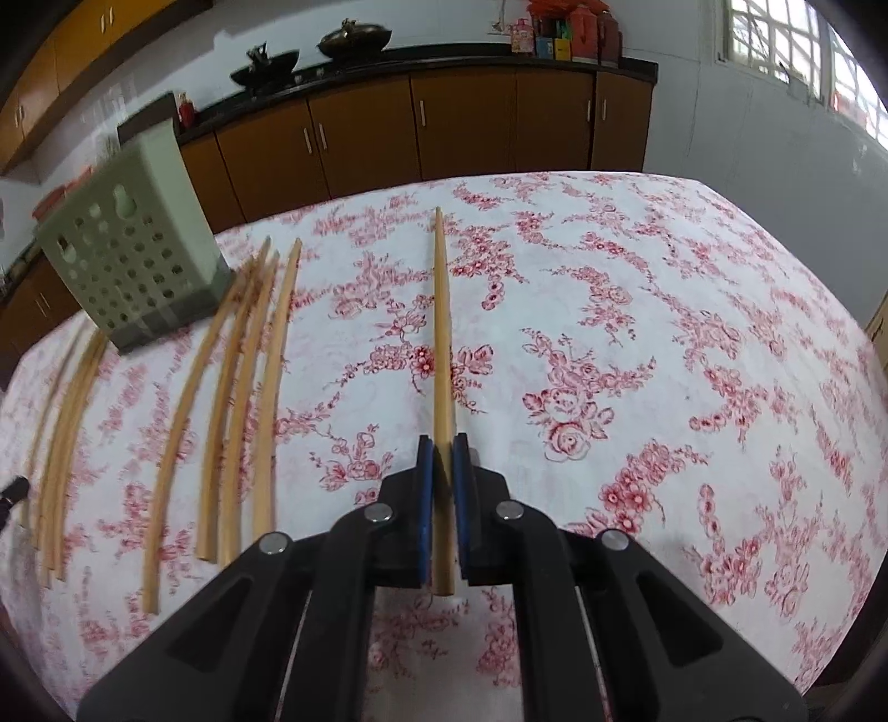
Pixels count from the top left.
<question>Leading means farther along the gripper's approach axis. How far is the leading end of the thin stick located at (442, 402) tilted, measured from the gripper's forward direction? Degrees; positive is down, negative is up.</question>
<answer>-35</answer>
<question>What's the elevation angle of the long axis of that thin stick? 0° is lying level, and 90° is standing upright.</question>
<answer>1°.</answer>
